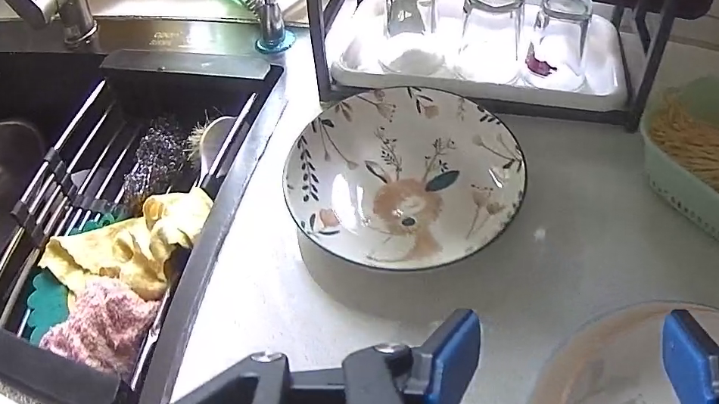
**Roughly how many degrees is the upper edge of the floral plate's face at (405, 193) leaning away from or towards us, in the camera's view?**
away by 40°

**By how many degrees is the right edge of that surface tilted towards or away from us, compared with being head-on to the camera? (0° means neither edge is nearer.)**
towards by 2°

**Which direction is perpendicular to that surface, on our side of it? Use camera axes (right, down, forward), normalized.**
x=-0.09, y=-0.63, z=-0.77

